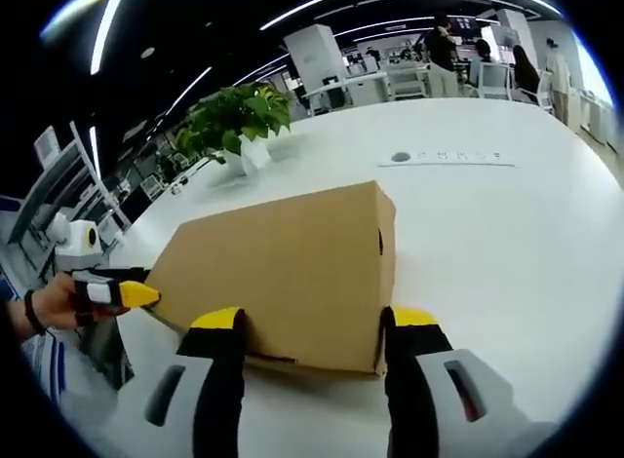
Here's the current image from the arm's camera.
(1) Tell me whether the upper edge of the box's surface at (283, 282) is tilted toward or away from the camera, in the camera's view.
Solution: away from the camera
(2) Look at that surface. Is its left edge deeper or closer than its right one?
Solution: deeper
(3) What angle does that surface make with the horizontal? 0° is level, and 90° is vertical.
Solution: 3°
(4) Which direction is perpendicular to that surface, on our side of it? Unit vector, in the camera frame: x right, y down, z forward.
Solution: x=-0.37, y=-0.65, z=-0.66
